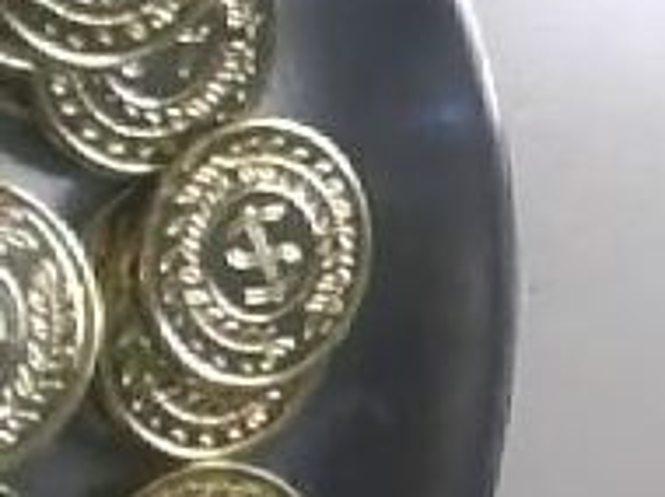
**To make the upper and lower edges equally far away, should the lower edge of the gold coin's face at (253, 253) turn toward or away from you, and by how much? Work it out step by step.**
Normal (right, down, forward): (0.65, 0.07, -0.76)
Result: Turn it 5 degrees toward me

